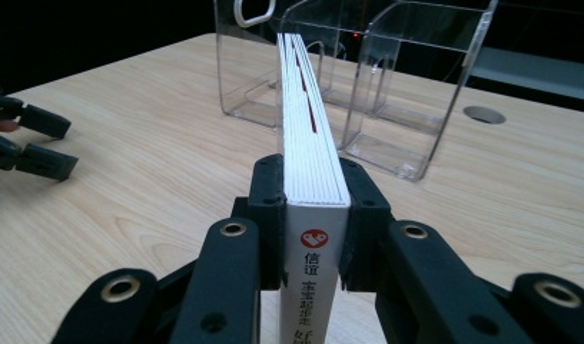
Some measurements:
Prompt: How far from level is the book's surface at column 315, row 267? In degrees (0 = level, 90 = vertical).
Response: 81°.

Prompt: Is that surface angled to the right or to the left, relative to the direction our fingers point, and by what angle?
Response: To the right by 1°.

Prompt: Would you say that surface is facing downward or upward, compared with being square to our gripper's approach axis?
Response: Downward.

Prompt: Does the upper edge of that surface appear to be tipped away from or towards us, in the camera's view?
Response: Towards us.

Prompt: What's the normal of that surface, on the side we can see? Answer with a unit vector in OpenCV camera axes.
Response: (0.05, 0.49, -0.87)

